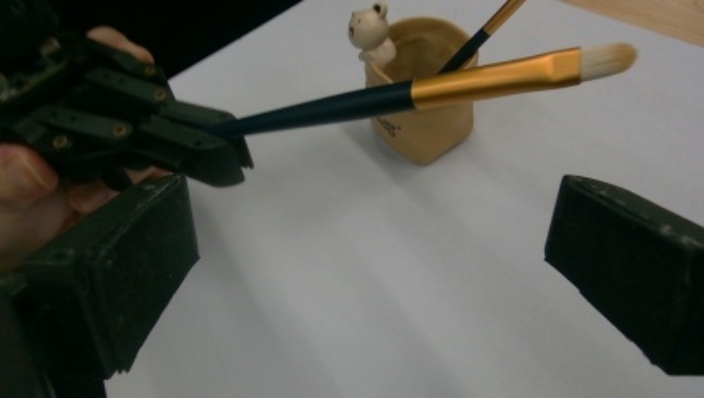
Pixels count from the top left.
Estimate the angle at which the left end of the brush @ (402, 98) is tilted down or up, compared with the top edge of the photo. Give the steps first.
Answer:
Ends: left (210, 133); right (636, 56)
Result: down by 10 degrees
